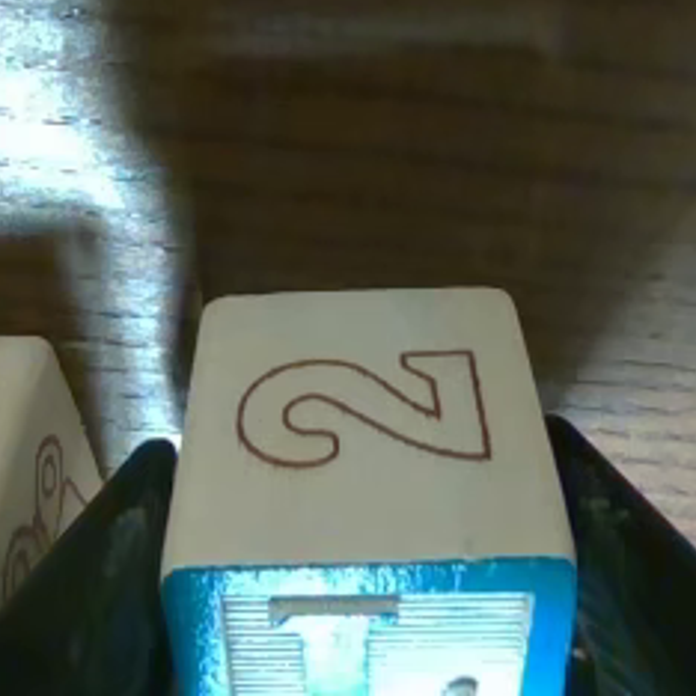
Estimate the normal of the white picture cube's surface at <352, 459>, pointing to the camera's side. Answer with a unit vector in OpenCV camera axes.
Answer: [-0.03, -0.71, -0.70]
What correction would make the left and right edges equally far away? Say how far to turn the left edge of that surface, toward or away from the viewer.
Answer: turn it toward the viewer by 2 degrees
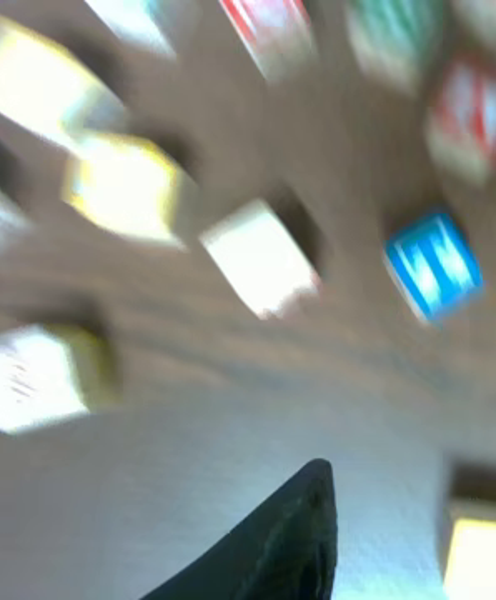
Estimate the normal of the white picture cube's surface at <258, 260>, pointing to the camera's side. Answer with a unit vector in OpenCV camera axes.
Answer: [-0.21, -0.04, -0.98]
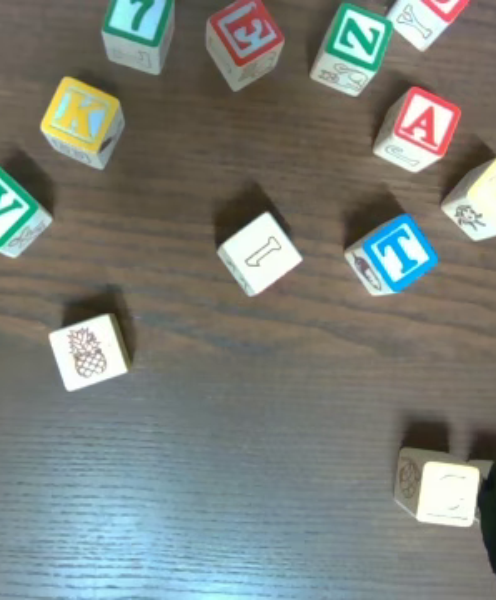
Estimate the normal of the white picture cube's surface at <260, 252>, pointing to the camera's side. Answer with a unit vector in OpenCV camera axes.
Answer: [0.10, 0.02, -1.00]
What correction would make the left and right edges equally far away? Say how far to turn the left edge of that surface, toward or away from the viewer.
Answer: turn it away from the viewer by 7 degrees
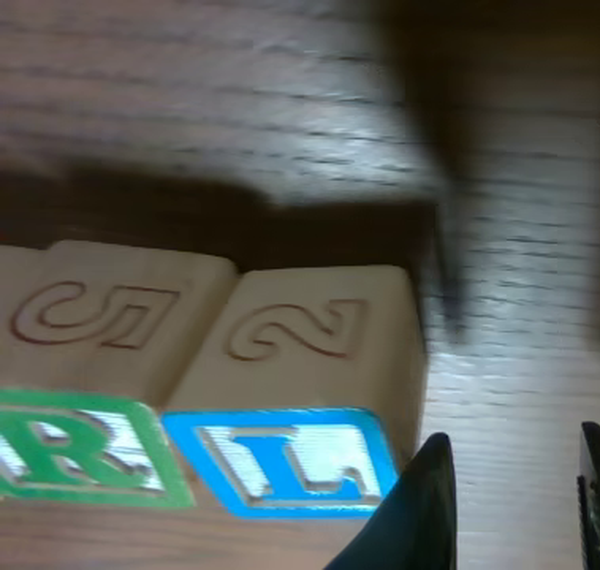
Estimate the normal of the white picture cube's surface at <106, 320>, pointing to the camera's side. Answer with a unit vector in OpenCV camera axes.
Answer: [-0.21, -0.67, -0.71]
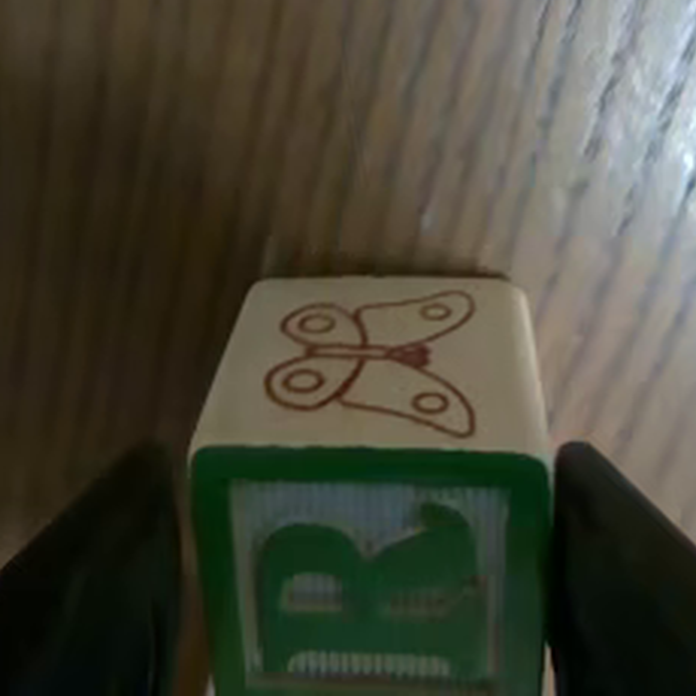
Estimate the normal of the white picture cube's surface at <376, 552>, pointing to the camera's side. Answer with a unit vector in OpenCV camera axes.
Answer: [-0.09, 0.43, -0.90]
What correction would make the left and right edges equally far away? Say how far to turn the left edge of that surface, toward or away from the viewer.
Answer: turn it toward the viewer by 5 degrees
